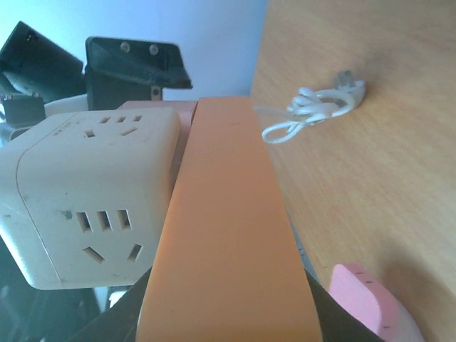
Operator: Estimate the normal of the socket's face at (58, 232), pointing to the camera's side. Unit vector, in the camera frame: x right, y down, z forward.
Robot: x=0.09, y=0.46, z=-0.89
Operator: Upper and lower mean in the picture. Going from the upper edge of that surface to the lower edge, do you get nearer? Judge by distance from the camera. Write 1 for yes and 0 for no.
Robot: 0
